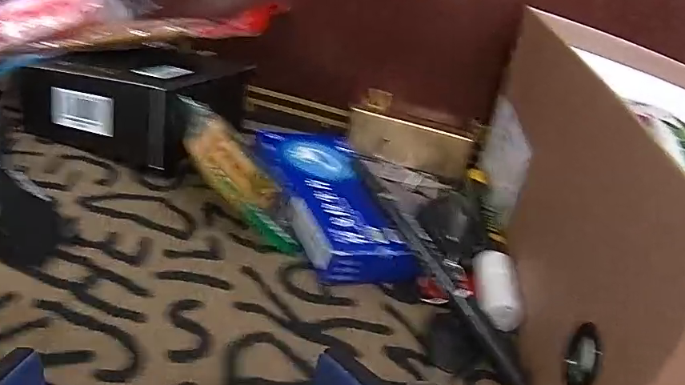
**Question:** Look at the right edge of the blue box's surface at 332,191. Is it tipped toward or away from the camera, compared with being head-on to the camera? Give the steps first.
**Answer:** Normal (right, down, forward): x=0.27, y=-0.83, z=-0.49
Result: away

